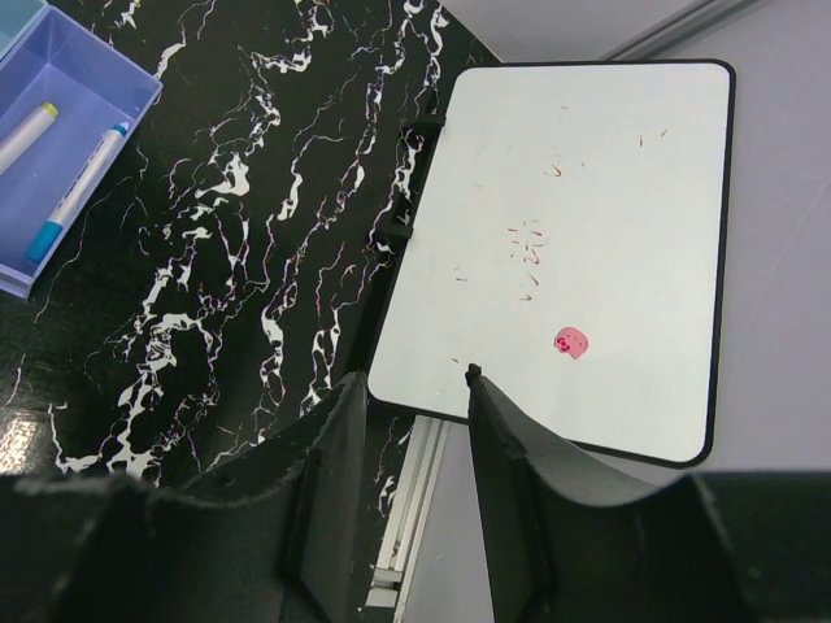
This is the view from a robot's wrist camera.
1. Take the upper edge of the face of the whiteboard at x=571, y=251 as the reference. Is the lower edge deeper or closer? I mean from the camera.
closer
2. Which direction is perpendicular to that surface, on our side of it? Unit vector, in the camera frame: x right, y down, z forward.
[-0.28, -0.39, -0.88]
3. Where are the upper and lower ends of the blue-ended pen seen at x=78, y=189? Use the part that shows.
x=124, y=121 and x=32, y=260
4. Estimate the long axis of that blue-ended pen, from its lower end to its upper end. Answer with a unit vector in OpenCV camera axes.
[0.33, -0.89, 0.32]
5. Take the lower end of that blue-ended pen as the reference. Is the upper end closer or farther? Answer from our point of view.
farther
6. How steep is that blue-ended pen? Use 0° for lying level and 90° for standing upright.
3 degrees
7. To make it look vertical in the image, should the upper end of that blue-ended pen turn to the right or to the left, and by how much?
turn it 33 degrees left
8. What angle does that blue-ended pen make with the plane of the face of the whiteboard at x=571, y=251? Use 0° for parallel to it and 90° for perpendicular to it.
2 degrees
